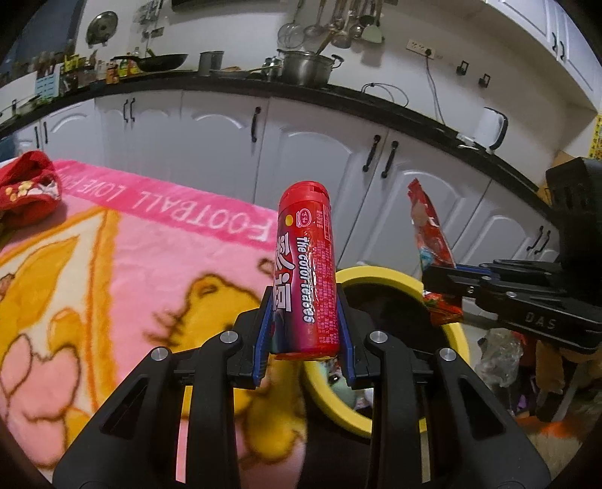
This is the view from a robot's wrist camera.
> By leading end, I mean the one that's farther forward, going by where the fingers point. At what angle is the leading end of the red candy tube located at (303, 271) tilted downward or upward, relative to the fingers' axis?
Up by 41°
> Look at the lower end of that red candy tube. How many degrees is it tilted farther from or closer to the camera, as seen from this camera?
Closer by 30°
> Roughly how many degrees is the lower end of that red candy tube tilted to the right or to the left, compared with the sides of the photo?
Left by 1°
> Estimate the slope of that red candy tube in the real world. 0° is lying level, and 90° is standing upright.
18°
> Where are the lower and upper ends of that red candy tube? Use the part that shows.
(301, 360) and (304, 181)
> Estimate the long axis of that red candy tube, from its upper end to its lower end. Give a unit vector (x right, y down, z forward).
[-0.02, 0.85, -0.53]
